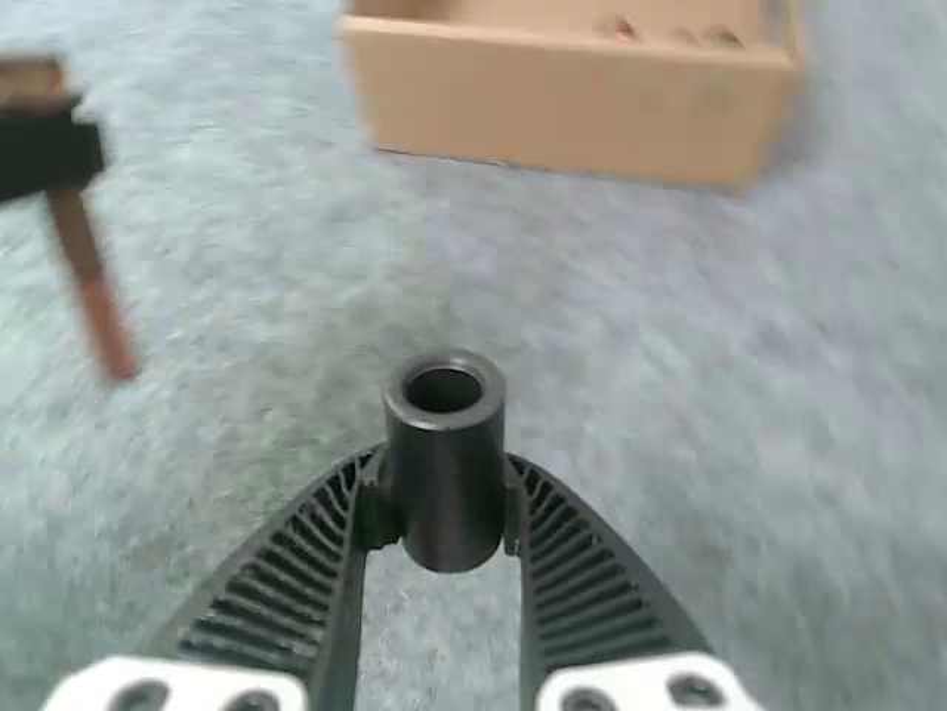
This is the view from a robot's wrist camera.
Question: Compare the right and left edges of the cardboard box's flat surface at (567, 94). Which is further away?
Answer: Left.

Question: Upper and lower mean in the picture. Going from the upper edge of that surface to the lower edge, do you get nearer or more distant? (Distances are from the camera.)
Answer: More distant.

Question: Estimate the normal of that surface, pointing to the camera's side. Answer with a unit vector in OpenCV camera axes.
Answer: x=-0.22, y=0.85, z=-0.47

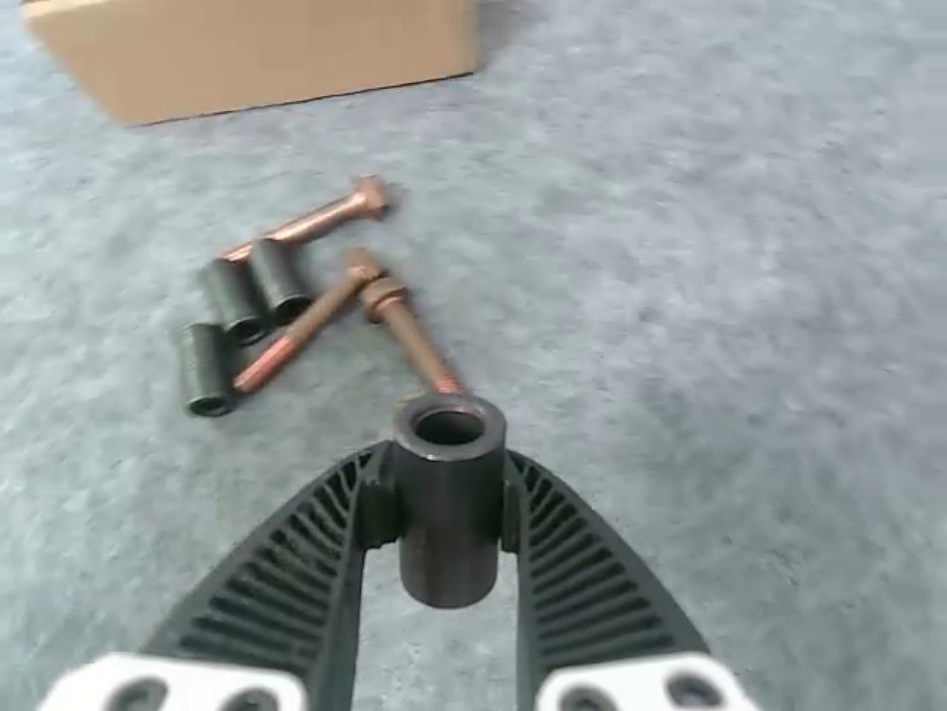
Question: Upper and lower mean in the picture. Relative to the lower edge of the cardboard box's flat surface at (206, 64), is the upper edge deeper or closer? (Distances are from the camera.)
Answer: Closer.

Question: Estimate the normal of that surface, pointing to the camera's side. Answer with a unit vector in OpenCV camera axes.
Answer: x=-0.06, y=0.91, z=-0.40

